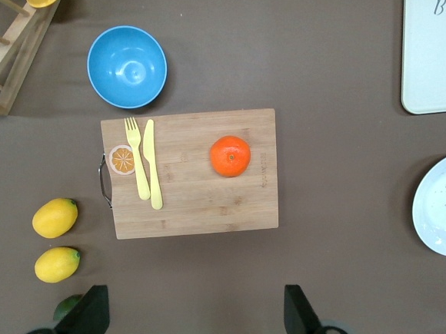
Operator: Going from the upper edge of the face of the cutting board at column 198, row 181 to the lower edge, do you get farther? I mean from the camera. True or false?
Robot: true
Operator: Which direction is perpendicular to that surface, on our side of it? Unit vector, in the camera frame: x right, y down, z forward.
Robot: [0.06, 0.14, -0.99]
